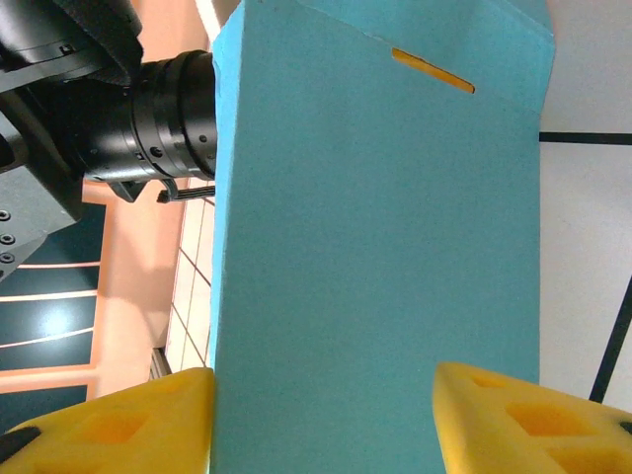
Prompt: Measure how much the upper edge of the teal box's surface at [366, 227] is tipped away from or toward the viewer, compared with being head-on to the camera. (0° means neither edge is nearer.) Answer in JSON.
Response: {"direction": "away", "degrees": 5}

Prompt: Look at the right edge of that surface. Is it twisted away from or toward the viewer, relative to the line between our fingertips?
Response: Away.

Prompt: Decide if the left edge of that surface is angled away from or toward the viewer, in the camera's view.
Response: Toward.

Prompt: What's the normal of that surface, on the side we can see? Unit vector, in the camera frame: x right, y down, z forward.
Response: (0.53, -0.05, -0.84)

